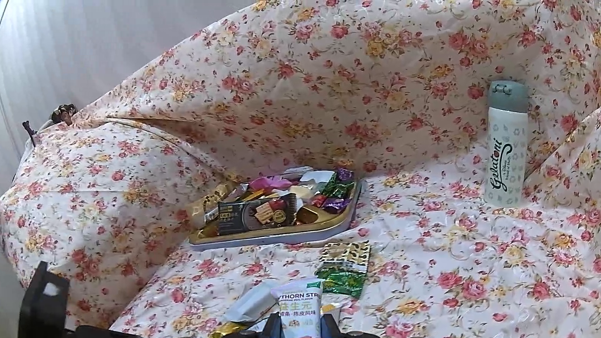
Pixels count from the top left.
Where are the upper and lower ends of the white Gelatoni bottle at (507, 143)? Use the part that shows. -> (504, 80) and (504, 207)
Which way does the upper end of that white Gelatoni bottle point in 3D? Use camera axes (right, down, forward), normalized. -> [-0.20, -0.95, -0.24]
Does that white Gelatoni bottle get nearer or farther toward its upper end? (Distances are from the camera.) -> Nearer.
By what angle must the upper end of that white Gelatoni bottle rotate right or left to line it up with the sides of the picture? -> 0°.
